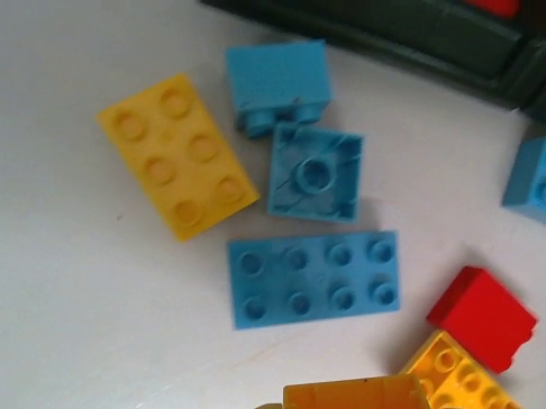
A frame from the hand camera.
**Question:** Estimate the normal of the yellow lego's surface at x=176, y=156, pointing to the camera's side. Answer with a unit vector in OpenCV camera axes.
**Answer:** [0.10, -0.03, -0.99]

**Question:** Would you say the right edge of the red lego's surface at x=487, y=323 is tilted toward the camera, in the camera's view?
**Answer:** No.

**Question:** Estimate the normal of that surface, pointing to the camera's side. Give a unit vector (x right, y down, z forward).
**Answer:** [0.09, -0.06, -0.99]

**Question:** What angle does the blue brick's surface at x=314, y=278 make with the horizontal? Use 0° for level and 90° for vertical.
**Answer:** 2 degrees.

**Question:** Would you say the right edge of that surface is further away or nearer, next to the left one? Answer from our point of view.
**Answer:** Further away.

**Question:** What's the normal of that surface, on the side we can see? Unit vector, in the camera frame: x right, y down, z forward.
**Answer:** [0.09, -0.08, -0.99]

